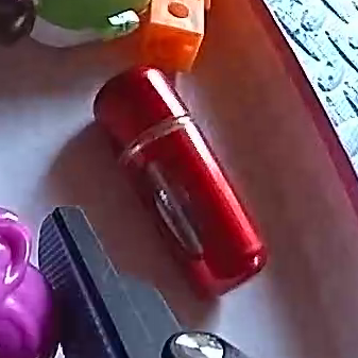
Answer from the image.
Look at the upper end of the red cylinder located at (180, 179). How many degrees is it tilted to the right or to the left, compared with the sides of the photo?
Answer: to the left by 30 degrees
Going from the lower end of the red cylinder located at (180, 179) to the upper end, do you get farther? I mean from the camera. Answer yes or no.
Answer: yes
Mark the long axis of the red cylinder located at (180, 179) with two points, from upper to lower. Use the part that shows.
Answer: (117, 74) and (238, 285)
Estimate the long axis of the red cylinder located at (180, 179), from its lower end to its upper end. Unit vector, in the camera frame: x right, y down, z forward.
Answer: x=-0.52, y=-0.85, z=0.14
